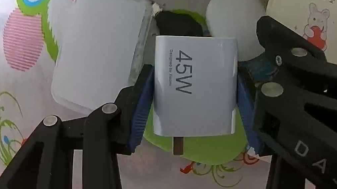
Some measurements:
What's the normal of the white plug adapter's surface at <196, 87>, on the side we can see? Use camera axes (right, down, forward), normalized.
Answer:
(-0.09, 0.16, -0.98)
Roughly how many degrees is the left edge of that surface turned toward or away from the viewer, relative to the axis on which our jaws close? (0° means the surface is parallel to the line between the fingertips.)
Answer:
1° toward.
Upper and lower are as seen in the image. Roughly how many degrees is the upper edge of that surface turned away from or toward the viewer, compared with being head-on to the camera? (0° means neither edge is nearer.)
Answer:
7° toward.
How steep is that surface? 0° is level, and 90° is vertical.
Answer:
5°.
